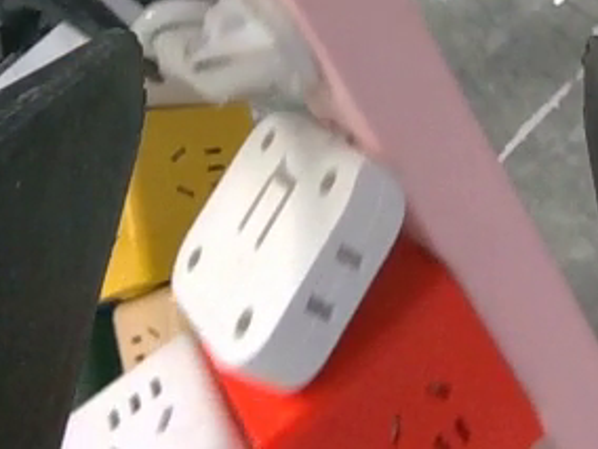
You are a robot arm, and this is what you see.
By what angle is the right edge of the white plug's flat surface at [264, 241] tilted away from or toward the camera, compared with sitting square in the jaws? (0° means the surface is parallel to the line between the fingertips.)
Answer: 46° toward the camera
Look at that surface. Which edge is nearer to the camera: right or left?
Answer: the right edge
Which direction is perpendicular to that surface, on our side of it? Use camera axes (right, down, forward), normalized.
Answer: x=-0.77, y=-0.38, z=-0.52
